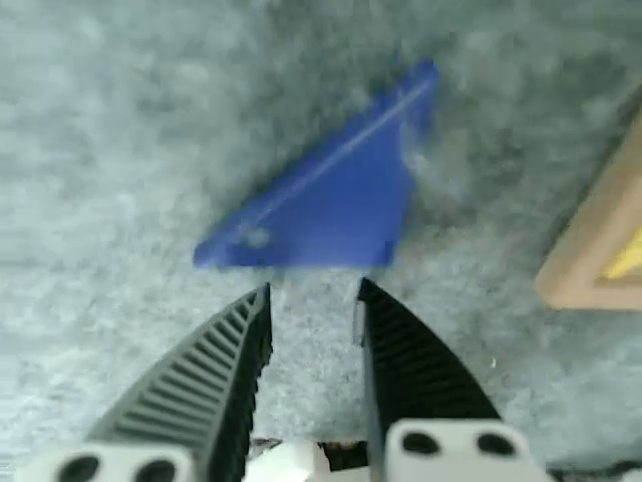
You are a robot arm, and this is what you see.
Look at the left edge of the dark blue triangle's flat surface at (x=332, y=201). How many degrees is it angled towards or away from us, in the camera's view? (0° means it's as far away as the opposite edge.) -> 10° towards
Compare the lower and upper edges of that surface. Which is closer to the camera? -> Upper
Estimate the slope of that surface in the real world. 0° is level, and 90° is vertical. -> 2°
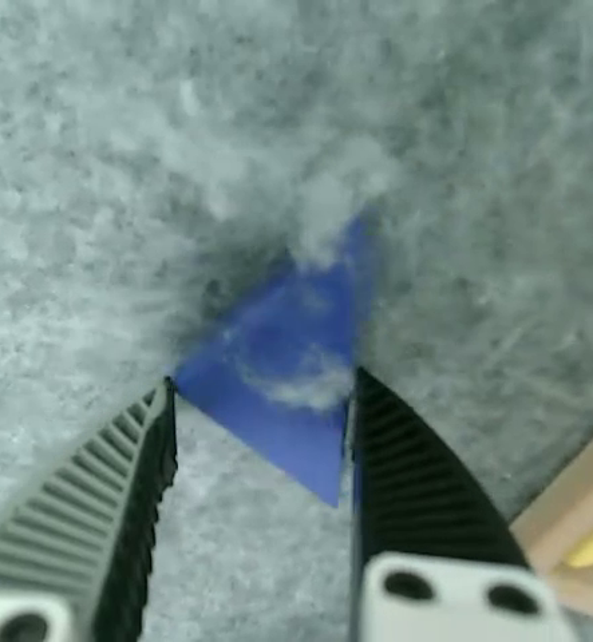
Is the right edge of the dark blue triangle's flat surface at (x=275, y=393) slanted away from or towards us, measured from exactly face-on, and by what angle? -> 2° away
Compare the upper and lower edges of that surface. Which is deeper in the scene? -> Lower
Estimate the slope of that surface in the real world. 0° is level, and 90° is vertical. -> 11°
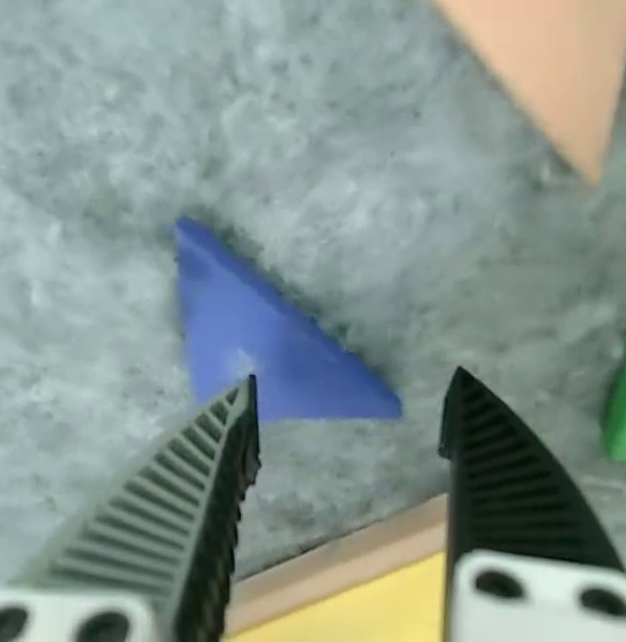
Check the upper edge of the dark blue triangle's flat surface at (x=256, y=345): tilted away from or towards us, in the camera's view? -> Towards
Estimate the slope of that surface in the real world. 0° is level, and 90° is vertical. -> 3°
